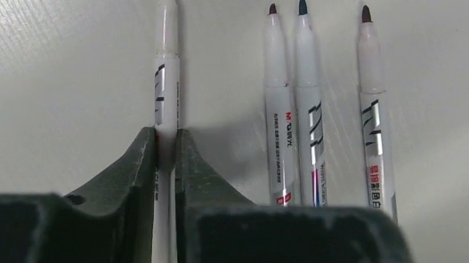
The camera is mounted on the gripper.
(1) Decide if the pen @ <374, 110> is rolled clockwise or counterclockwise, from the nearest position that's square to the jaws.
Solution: CCW
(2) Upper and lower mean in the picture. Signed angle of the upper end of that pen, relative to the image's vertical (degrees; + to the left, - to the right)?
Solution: 5
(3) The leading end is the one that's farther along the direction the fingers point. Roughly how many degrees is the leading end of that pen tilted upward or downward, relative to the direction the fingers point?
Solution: 49 degrees up
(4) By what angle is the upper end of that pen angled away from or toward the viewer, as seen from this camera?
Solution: 15 degrees toward
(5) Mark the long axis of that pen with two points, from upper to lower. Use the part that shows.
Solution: <364, 5> and <383, 218>
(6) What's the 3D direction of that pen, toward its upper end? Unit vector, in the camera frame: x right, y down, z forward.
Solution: x=-0.14, y=-0.95, z=-0.27
